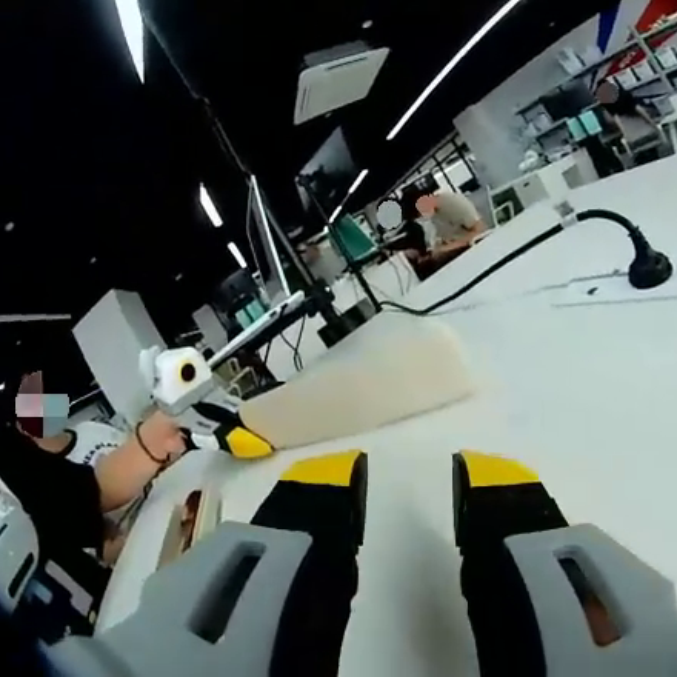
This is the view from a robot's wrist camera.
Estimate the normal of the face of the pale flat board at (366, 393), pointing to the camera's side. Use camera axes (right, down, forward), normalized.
(-0.45, 0.34, -0.83)
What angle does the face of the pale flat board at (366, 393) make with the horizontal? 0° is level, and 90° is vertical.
83 deg
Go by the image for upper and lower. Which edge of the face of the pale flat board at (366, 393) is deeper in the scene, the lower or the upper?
lower
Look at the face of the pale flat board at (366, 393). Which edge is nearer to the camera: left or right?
right
